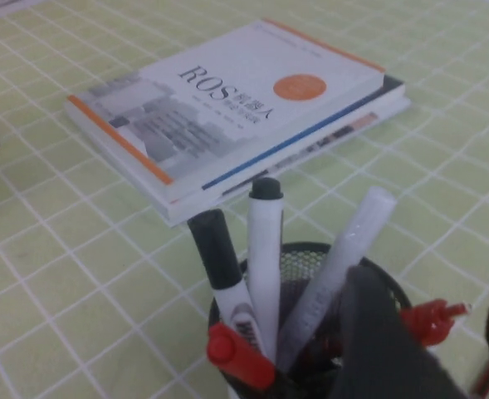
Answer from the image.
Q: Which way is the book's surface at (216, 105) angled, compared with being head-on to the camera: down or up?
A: up
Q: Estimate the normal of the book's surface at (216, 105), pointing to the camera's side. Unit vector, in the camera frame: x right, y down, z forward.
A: (-0.05, -0.74, -0.67)
